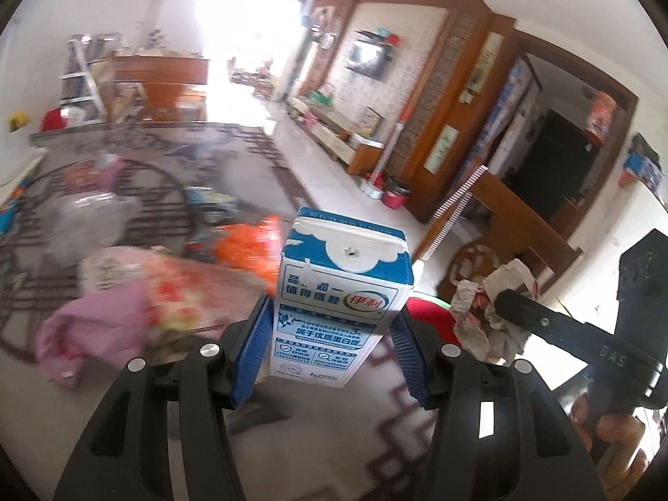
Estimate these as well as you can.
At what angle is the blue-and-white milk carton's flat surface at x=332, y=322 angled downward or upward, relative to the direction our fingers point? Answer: down by 20 deg
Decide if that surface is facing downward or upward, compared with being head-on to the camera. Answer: down
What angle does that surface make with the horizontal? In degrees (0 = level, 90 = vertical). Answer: 90 deg
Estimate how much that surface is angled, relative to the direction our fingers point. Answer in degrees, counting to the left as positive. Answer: 6
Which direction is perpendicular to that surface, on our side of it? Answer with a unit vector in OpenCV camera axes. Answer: (-0.08, 0.61, -0.78)
